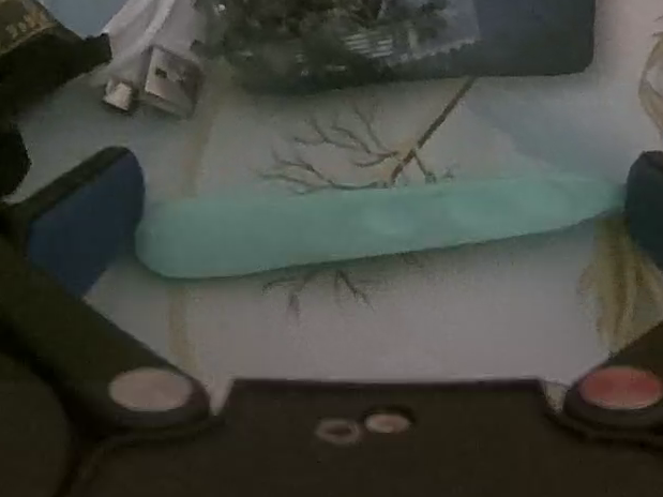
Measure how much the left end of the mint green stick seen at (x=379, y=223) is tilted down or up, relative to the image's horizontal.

down by 7°

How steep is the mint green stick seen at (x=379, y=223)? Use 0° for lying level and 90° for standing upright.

3°

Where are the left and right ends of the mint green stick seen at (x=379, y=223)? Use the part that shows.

(x=135, y=243) and (x=622, y=187)

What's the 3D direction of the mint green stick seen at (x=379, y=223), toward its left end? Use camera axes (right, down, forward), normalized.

[-0.99, 0.11, -0.05]

